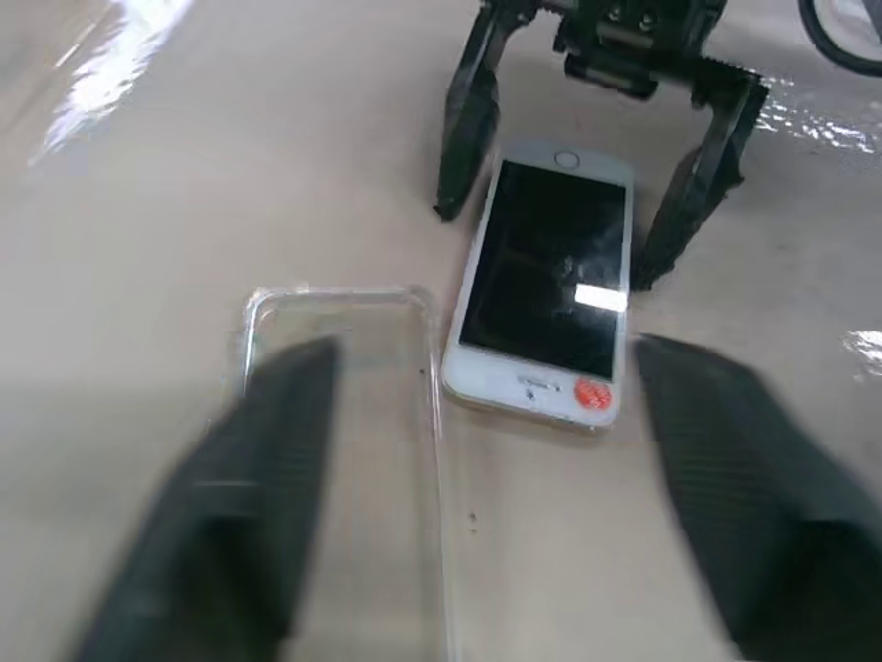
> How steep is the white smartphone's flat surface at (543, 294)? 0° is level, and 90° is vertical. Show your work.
Normal (right, down, forward): x=0.06, y=-0.50, z=-0.87
Up: x=0.05, y=-0.53, z=-0.85
Result: 2°
